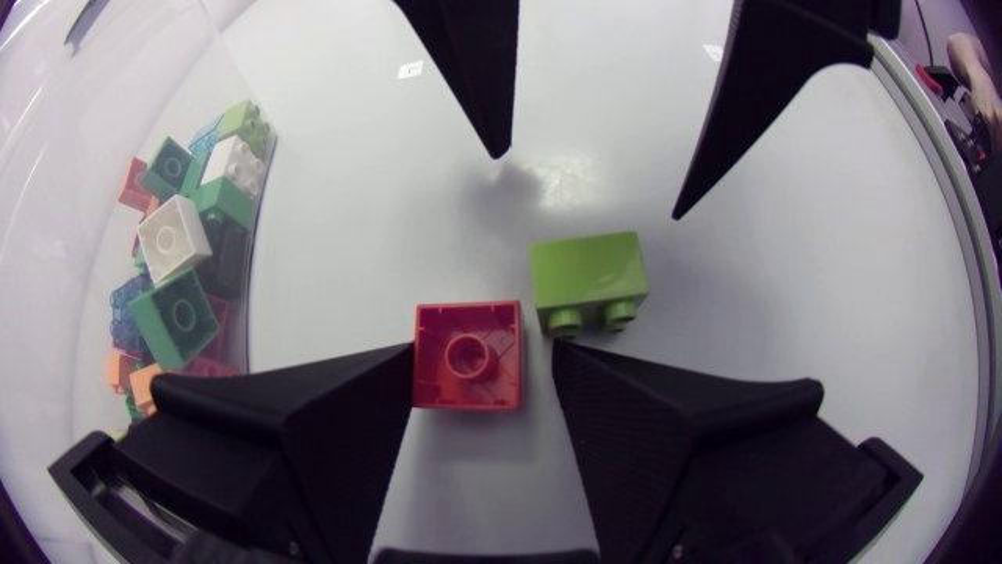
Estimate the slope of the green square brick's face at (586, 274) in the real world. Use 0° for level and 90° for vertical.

1 degree

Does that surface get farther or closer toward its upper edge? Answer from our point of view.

Farther

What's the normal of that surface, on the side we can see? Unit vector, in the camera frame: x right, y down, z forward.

[-0.14, -0.31, -0.94]

